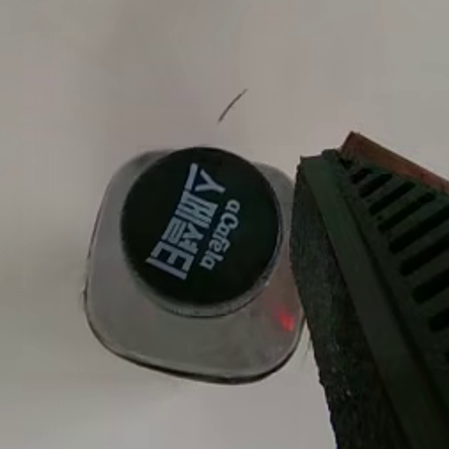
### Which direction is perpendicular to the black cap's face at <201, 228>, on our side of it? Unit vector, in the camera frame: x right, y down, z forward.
x=0.06, y=-0.19, z=-0.98

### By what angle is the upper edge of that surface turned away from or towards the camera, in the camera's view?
11 deg away from the camera.

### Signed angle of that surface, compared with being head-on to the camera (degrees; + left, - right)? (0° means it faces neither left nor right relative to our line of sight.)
-2

